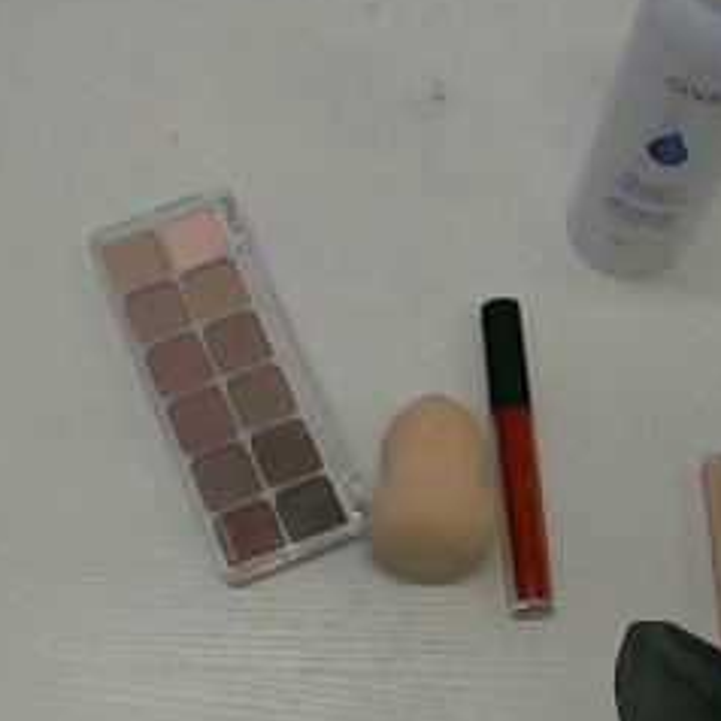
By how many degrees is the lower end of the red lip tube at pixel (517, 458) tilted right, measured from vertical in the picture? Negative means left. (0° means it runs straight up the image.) 6
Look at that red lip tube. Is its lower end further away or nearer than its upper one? Nearer.
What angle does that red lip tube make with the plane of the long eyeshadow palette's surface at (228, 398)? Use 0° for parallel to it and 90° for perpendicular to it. 2°.
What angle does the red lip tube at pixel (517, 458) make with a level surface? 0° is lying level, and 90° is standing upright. 2°.
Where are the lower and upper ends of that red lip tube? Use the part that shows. (534, 618) and (499, 298)
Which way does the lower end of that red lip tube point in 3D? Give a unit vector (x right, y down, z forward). (0.08, 0.93, -0.36)
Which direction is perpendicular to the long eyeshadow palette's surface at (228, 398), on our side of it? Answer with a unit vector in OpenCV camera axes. (0.00, -0.39, -0.92)
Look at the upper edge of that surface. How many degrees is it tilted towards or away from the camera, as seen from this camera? 21° away.
